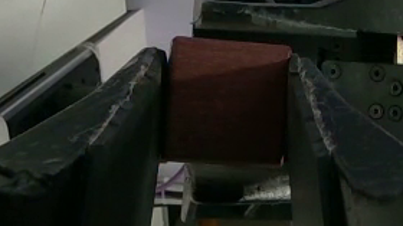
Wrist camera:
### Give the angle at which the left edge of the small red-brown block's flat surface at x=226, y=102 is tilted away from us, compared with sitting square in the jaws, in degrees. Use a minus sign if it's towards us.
-1

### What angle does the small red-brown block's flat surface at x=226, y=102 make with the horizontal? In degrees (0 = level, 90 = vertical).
82 degrees.

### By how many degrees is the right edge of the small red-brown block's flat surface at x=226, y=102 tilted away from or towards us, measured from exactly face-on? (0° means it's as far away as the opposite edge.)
2 degrees towards.

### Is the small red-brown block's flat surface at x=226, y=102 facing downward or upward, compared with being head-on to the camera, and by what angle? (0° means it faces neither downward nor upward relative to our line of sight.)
1 degree down.

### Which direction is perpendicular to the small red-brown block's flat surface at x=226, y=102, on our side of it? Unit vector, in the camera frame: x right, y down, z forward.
(-0.07, 0.03, -1.00)

